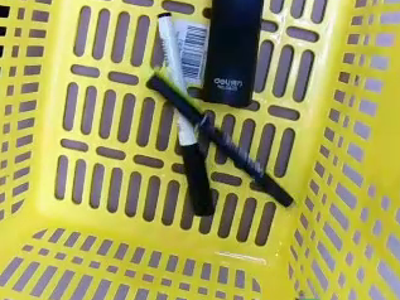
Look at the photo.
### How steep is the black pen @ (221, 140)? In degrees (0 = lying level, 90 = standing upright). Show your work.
Ends: left (151, 77); right (290, 205)
Axis, right to left (right, down, forward): [-0.73, -0.66, -0.15]
Up: [-0.06, 0.22, -0.97]
Result: 3°

